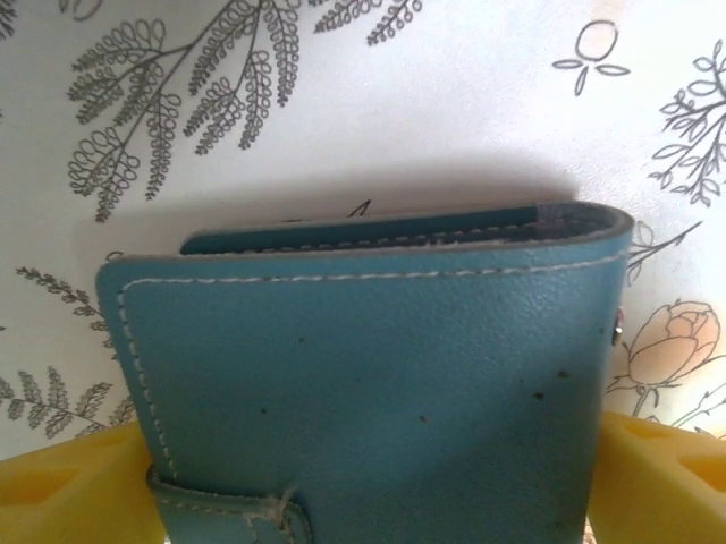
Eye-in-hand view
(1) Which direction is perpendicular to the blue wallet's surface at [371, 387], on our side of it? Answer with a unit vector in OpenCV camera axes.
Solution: x=-0.07, y=0.34, z=-0.94
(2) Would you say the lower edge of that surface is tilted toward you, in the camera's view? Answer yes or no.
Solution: No.
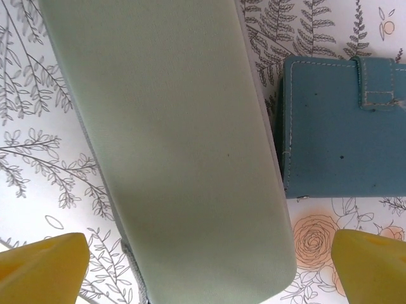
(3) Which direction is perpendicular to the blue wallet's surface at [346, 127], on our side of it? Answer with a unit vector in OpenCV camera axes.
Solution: x=0.12, y=0.09, z=-0.99
